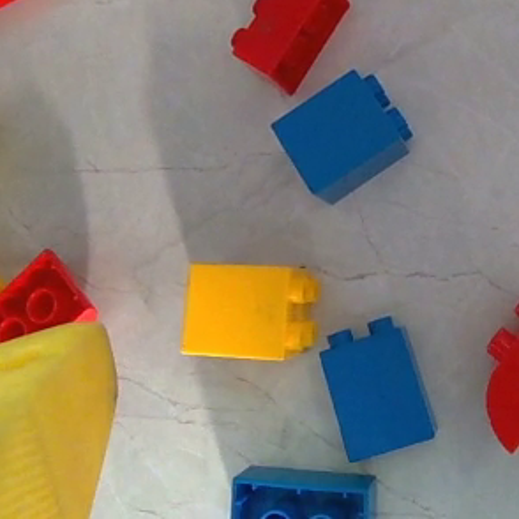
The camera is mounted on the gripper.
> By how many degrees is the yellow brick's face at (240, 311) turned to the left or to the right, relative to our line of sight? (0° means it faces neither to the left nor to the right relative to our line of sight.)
19° to the left
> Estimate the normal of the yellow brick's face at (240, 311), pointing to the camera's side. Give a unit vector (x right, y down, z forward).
(-0.30, -0.07, -0.95)
